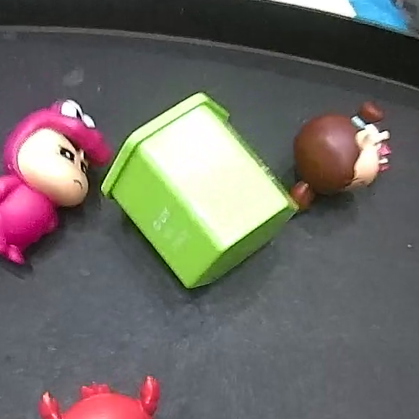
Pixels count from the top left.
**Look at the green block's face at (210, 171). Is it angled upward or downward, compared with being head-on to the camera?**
upward

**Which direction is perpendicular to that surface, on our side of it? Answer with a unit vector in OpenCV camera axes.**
(0.10, -0.36, -0.93)

